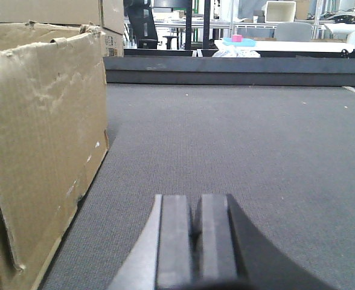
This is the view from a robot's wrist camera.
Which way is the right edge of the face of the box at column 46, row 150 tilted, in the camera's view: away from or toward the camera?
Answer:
away from the camera
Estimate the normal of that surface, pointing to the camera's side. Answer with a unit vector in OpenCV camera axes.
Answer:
x=1.00, y=0.03, z=0.00
